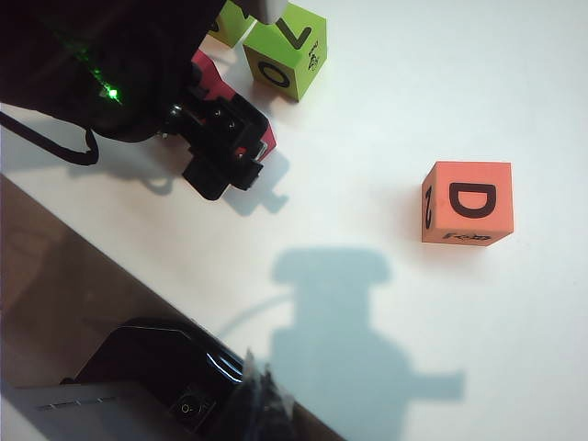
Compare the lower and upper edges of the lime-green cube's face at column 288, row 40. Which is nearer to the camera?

Lower.

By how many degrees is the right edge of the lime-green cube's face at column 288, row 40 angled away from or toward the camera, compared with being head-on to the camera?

Toward by 7°.

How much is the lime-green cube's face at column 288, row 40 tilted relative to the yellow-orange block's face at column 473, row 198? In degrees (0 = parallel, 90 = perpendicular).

2°.

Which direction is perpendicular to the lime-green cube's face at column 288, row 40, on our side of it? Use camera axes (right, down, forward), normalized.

x=-0.09, y=-0.21, z=-0.97

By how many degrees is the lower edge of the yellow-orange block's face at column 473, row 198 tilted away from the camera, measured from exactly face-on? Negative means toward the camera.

-17

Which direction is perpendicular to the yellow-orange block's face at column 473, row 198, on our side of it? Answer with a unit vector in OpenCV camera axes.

x=-0.10, y=-0.24, z=-0.97

